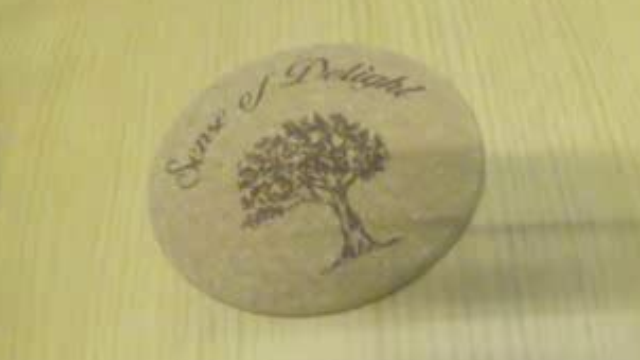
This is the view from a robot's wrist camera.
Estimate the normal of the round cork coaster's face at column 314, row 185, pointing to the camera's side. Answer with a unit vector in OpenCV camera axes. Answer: x=-0.19, y=-0.56, z=-0.81
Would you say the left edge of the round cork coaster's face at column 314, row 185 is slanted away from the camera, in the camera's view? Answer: Yes
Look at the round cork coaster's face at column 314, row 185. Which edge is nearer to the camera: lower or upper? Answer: Lower
